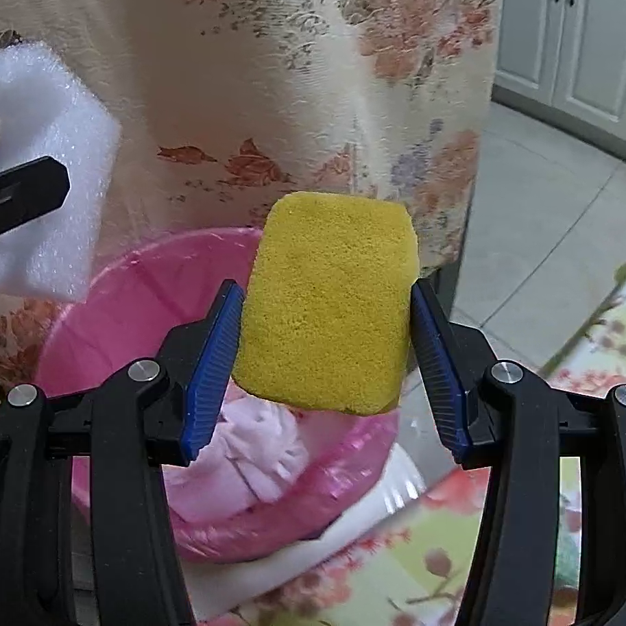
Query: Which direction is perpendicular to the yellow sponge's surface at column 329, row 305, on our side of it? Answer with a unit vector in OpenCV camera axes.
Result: (-0.05, -0.30, -0.95)
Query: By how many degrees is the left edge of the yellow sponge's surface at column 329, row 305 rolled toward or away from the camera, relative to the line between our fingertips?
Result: 1° away.
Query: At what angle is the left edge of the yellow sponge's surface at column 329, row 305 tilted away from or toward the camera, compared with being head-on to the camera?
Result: 1° away.
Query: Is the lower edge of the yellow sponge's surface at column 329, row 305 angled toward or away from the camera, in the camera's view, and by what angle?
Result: 19° toward.
